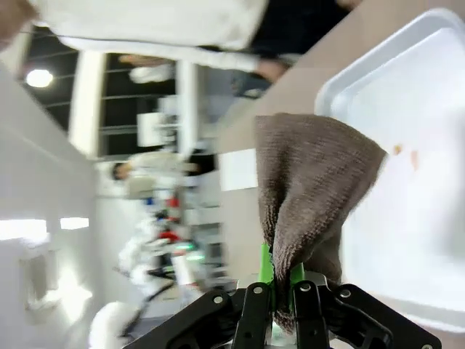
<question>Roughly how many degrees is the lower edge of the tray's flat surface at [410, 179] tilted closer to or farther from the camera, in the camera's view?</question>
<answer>Farther by 3 degrees.</answer>
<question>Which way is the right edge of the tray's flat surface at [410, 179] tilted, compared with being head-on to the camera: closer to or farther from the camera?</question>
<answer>Closer.</answer>
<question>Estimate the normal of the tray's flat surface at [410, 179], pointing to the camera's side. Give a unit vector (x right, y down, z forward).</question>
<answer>(-0.95, 0.04, -0.32)</answer>
